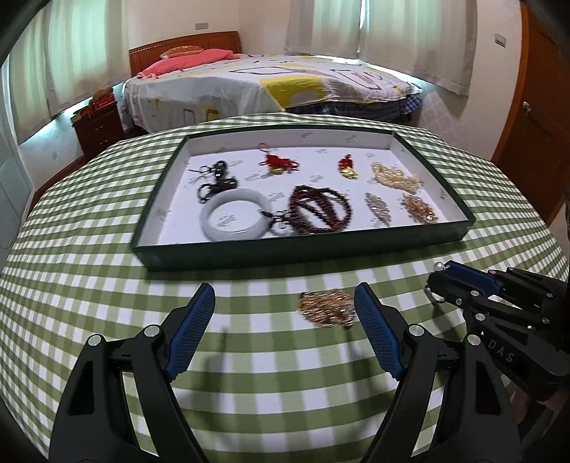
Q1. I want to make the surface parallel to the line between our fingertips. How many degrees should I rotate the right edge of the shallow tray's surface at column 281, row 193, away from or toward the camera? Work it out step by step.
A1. Normal (right, down, forward): x=0.02, y=-0.67, z=-0.74
Line between the fingertips: x=1.00, y=0.01, z=0.01
Result: 0°

